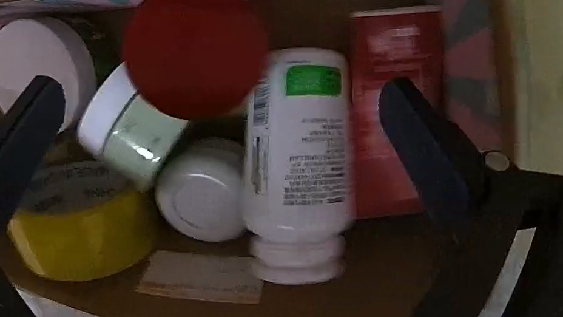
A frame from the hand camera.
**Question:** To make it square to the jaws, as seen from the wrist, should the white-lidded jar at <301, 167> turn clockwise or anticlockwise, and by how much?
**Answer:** Turn it anticlockwise by 2°

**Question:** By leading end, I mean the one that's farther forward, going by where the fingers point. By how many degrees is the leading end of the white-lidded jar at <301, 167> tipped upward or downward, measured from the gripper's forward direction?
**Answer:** Up by 51°

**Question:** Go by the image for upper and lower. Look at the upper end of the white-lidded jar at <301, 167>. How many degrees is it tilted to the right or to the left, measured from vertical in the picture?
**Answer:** Right by 1°

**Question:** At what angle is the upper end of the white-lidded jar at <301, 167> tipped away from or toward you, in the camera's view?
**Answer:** Toward by 7°

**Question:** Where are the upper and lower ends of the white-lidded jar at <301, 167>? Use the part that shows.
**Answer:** <300, 48> and <295, 284>

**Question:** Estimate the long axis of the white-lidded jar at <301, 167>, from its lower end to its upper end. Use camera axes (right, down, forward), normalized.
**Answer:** x=0.00, y=-1.00, z=-0.08

